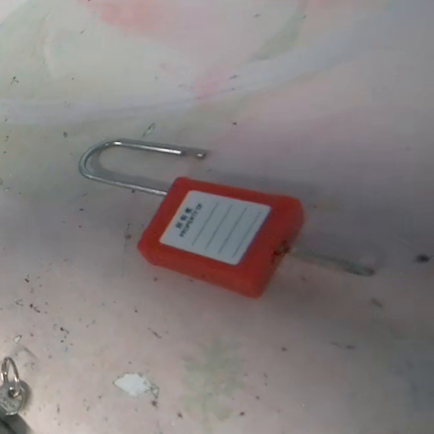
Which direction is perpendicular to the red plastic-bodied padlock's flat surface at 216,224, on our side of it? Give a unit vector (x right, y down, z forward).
[-0.17, -0.44, -0.88]
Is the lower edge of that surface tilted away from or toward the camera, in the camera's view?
toward the camera
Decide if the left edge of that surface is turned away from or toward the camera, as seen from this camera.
away from the camera
